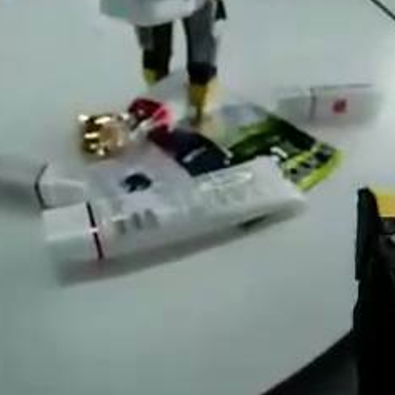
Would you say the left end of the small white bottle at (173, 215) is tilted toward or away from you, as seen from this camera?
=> toward me
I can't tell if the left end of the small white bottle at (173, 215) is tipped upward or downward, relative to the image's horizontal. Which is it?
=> downward
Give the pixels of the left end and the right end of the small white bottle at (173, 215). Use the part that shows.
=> (46, 239) and (297, 176)
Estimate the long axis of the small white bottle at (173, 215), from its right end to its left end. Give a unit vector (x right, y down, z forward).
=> (-0.90, 0.24, -0.36)
